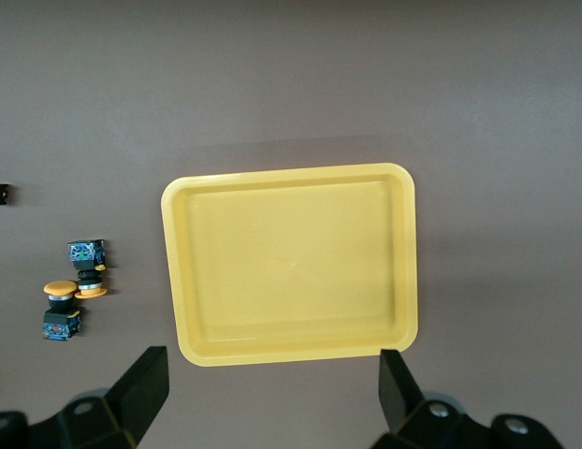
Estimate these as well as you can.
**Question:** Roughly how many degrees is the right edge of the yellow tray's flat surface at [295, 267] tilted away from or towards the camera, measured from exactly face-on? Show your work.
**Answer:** Normal (right, down, forward): [-0.03, 0.13, -0.99]
Result: 1° towards

